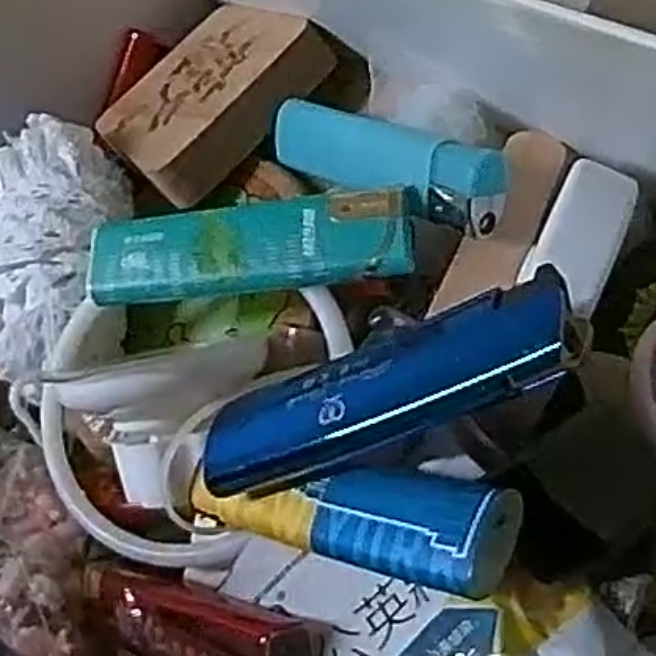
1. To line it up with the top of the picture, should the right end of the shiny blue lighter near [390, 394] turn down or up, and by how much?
turn it 23° down
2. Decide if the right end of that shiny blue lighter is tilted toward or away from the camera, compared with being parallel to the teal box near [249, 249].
toward
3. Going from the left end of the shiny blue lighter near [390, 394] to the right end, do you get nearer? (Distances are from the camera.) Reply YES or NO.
YES
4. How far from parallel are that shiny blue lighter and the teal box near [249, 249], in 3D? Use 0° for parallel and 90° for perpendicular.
22°
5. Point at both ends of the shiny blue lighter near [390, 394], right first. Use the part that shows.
[577, 307] and [197, 471]
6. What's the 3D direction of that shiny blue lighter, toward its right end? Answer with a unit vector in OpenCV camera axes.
[0.77, -0.38, -0.52]
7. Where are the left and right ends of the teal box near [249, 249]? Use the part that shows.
[85, 265] and [412, 228]
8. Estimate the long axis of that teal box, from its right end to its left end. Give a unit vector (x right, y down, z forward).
[-0.94, 0.09, 0.33]
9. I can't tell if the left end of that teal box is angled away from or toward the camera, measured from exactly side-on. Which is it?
away
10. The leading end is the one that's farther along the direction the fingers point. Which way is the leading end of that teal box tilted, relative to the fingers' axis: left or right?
left
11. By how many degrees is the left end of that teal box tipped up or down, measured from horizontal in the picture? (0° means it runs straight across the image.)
6° down
